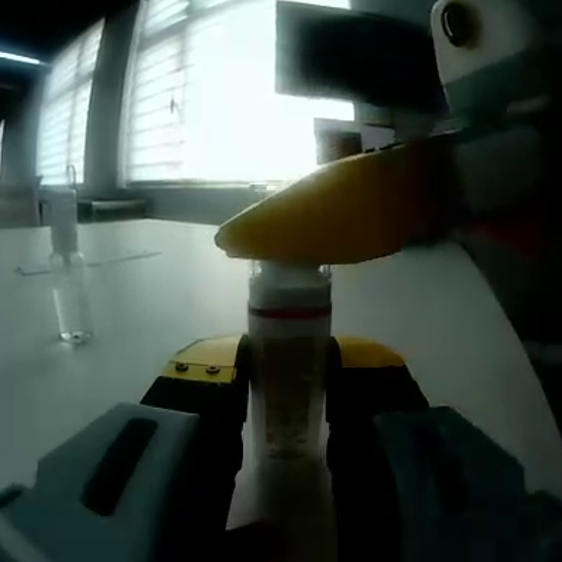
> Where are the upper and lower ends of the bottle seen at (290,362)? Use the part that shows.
(289,262) and (289,461)
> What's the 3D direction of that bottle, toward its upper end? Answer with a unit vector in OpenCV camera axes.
x=-0.01, y=-0.98, z=-0.17
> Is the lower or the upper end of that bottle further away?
The lower end
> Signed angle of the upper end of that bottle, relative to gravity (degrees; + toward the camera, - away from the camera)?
-7
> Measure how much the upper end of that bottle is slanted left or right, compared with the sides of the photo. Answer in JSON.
{"direction": "none", "degrees": 0}
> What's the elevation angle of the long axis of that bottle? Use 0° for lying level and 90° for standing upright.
83 degrees
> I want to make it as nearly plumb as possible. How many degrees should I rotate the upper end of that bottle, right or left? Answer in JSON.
{"turn": "right", "degrees": 2}
